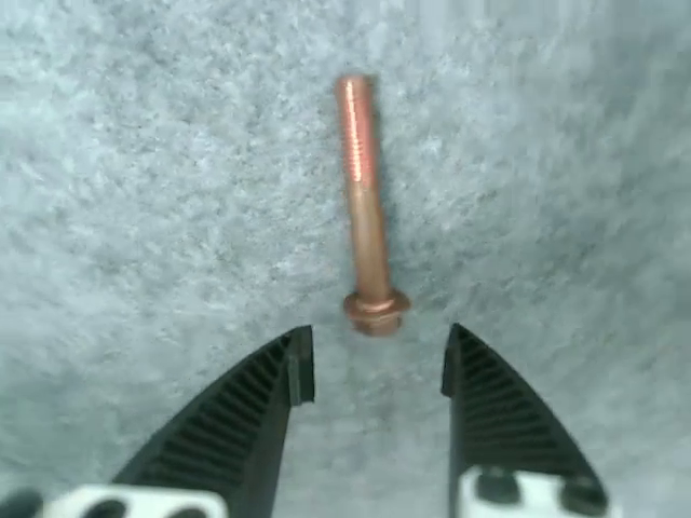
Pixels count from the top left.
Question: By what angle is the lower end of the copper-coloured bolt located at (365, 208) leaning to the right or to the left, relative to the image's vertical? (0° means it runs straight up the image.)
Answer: 6 degrees right

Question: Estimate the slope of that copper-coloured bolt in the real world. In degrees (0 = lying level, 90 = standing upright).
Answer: 2 degrees

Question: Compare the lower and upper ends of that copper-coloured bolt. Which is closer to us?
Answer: upper

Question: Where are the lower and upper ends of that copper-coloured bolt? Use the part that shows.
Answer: (379, 335) and (351, 74)

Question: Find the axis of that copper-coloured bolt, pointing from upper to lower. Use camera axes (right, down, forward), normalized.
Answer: (0.12, 0.91, 0.40)

